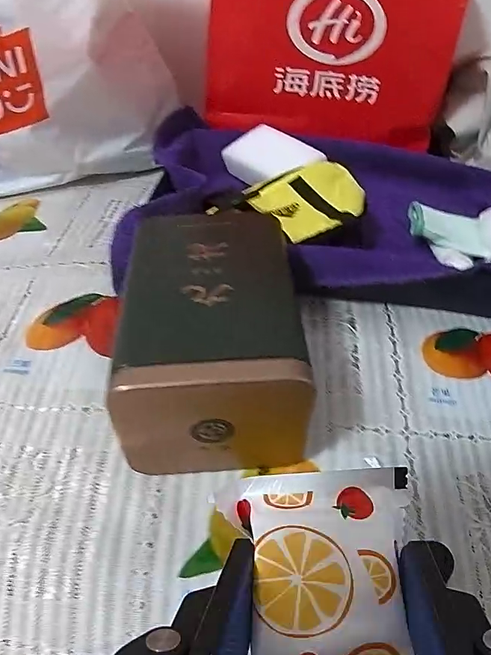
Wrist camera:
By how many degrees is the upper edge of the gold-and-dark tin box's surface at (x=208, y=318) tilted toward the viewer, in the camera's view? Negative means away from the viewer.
-47
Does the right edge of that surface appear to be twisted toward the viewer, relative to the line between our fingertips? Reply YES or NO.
NO
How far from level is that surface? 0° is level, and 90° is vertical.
1 degree
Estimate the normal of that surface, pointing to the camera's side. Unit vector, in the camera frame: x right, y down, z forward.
[0.02, -0.71, -0.70]
